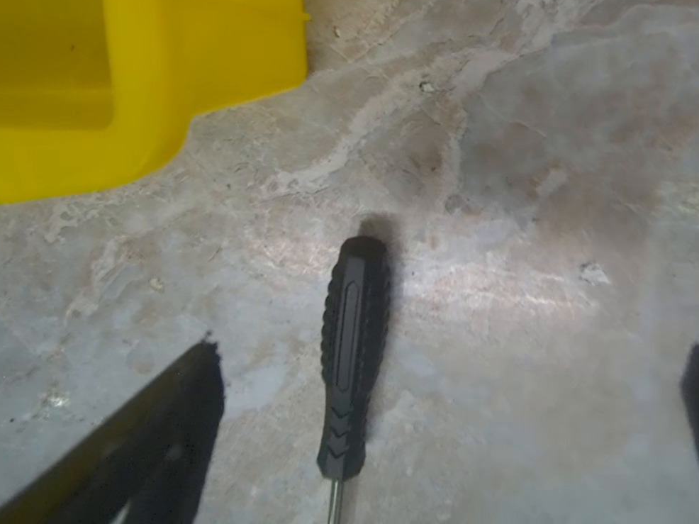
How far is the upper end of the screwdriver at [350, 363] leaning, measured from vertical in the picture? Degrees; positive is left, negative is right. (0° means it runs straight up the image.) -6
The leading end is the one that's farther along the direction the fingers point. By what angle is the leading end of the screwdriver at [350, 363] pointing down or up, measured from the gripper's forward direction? 73 degrees up
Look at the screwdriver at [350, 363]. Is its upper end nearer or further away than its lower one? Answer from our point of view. nearer
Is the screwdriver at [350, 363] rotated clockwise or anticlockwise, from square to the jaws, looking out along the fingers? clockwise
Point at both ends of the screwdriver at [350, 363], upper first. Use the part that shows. [364, 236] and [332, 523]
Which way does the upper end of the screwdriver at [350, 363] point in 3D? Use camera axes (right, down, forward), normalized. x=0.07, y=-0.88, z=-0.48
